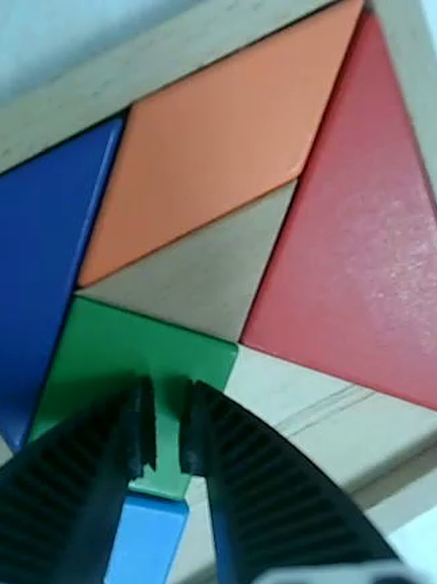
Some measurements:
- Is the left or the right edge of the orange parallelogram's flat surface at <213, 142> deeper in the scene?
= The right edge.
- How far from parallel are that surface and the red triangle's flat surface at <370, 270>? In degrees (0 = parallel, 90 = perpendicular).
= 1°.
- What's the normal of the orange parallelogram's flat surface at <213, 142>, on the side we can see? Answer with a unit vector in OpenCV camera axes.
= x=0.27, y=0.16, z=-0.95
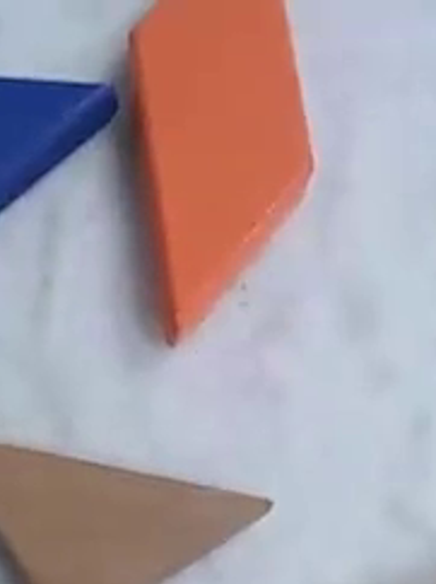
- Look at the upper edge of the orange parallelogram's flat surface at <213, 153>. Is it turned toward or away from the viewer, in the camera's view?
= Away from the viewer.
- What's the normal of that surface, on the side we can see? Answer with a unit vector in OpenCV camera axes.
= x=0.11, y=-0.46, z=-0.88
